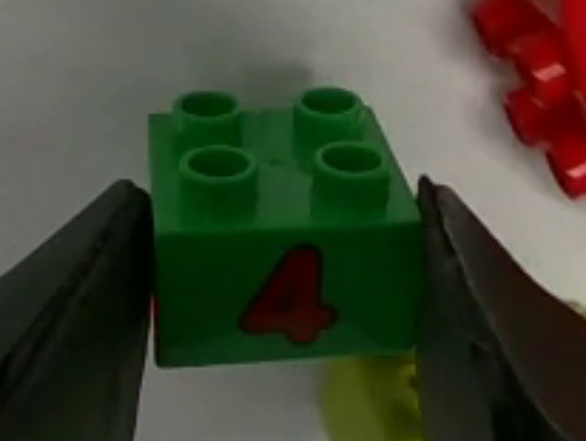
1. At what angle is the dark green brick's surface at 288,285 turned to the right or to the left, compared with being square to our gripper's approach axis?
right by 10°
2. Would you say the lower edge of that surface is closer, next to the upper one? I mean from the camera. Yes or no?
no
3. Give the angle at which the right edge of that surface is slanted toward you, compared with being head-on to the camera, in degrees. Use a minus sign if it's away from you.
-8
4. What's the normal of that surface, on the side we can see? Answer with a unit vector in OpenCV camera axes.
(0.12, 0.49, -0.86)
